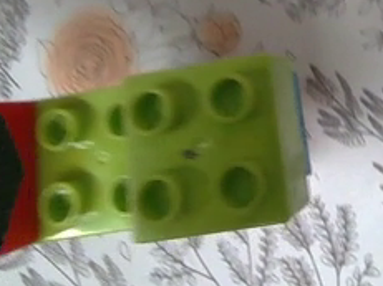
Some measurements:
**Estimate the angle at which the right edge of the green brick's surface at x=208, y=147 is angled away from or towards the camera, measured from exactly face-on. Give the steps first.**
Normal (right, down, forward): (-0.27, -0.04, -0.96)
Result: towards by 14°

